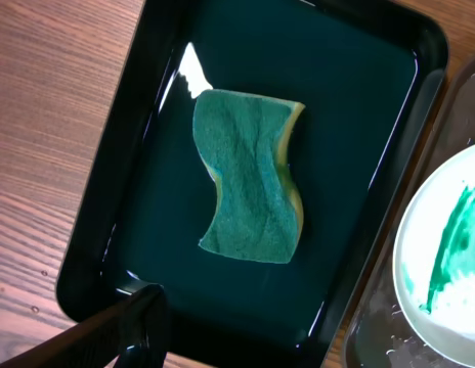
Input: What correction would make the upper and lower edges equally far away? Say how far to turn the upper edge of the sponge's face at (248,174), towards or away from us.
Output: Turn it away from us by 6°
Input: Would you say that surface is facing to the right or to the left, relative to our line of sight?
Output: Left
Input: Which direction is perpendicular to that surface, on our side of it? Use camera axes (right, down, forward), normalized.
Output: [-0.21, 0.13, -0.97]
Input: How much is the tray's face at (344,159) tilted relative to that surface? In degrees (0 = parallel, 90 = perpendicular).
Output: 1°
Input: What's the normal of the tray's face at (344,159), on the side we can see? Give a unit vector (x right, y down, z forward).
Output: [-0.21, 0.12, -0.97]
